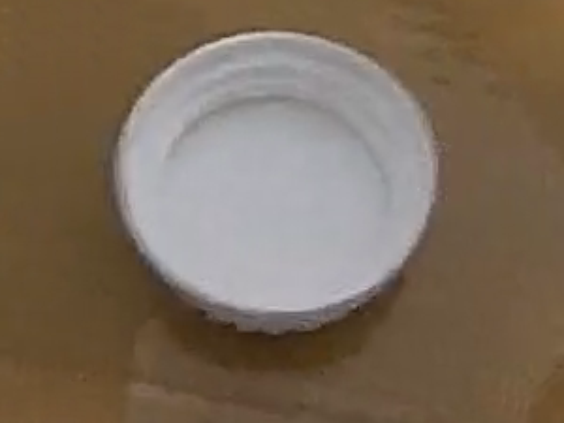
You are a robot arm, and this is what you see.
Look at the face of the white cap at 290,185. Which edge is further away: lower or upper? Upper.
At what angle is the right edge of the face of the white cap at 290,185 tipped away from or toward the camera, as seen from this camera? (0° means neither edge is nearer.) Toward by 1 deg.
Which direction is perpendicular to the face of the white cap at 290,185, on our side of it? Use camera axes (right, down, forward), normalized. (-0.02, -0.30, -0.95)
